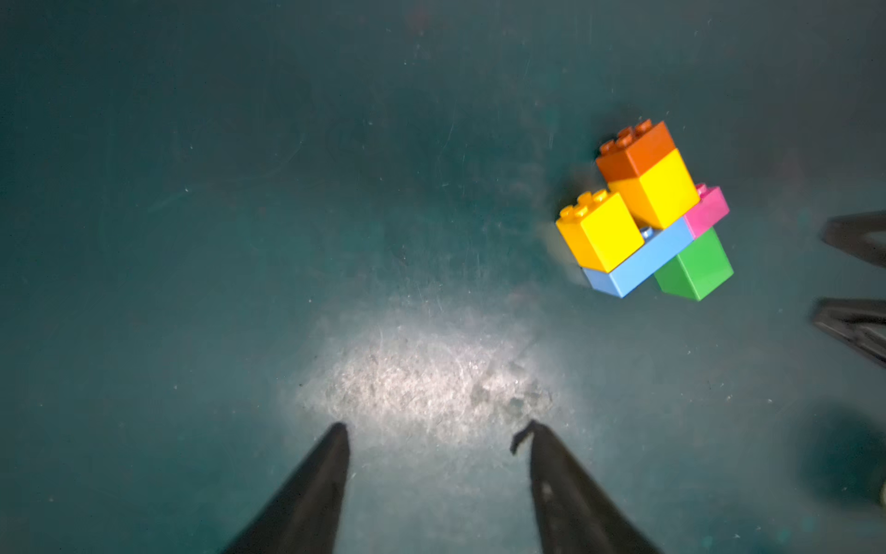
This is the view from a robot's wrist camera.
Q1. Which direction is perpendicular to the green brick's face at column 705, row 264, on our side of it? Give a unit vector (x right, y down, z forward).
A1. x=0.13, y=0.22, z=-0.97

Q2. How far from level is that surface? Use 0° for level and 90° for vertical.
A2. 5 deg

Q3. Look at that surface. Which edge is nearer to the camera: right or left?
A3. left

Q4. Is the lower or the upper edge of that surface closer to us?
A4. upper

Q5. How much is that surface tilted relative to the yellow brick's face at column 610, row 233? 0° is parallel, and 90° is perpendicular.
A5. 5 deg

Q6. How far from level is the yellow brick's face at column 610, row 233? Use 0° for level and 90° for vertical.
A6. 7 deg

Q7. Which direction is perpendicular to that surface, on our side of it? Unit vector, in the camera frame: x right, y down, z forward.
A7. x=0.05, y=0.19, z=-0.98

